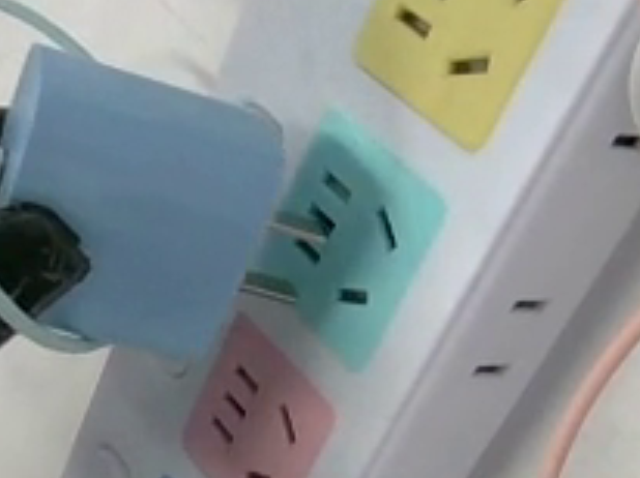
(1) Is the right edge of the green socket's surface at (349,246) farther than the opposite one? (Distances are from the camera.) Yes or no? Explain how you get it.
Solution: Normal (right, down, forward): (-0.74, -0.02, -0.68)
Result: No
